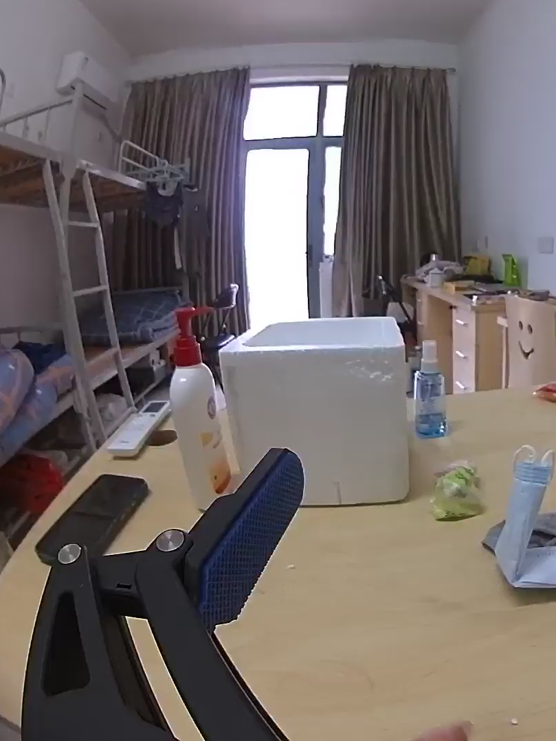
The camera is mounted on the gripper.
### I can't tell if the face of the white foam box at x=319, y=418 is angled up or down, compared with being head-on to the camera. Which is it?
down

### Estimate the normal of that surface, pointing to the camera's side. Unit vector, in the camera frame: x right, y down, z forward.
x=-0.20, y=0.27, z=-0.94

